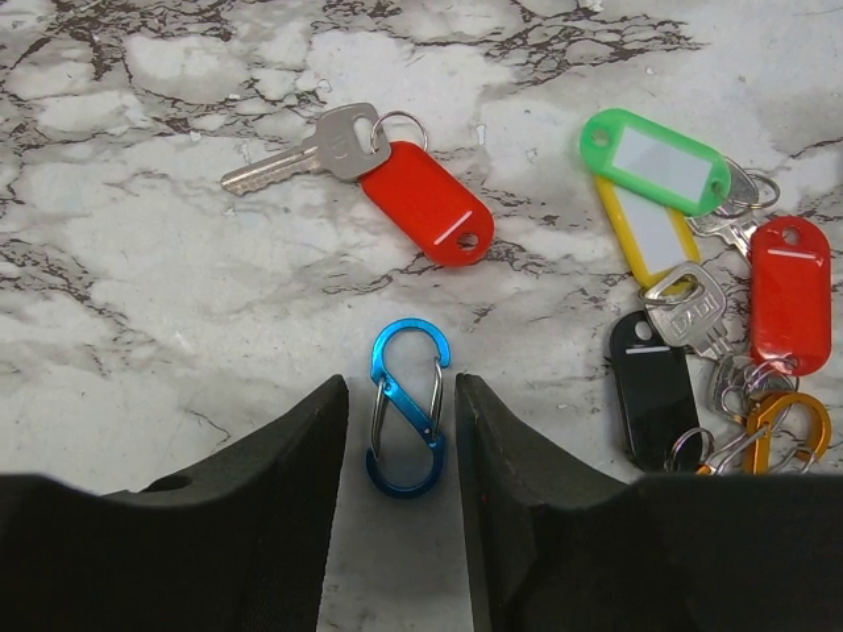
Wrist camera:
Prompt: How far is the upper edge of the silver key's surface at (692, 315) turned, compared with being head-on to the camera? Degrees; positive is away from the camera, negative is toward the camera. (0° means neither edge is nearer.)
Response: 7

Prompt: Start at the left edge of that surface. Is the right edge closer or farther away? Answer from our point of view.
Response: farther away

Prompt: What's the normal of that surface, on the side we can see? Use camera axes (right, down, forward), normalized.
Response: (0.08, -0.10, -0.99)

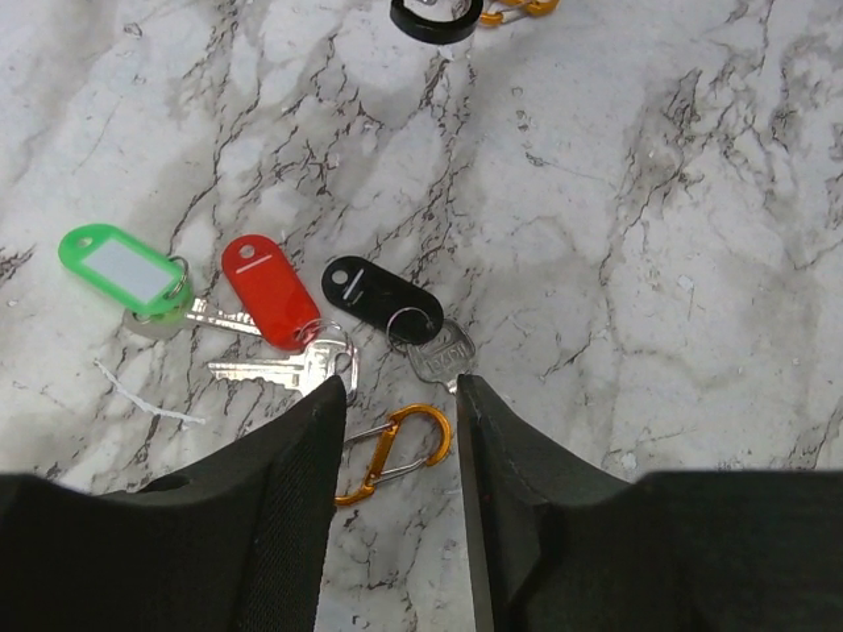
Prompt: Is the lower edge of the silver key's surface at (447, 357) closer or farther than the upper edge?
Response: closer

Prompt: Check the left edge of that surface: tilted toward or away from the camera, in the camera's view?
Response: toward

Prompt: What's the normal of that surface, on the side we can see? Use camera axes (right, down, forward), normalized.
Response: (0.18, -0.28, -0.94)

